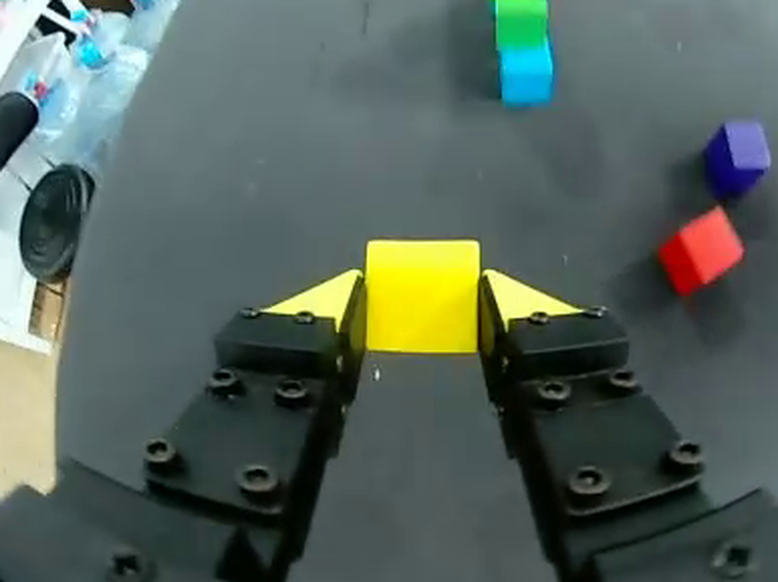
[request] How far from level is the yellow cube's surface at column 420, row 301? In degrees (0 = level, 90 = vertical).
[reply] 12°
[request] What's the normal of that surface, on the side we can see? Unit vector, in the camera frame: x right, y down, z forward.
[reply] [-0.10, -0.01, -0.99]
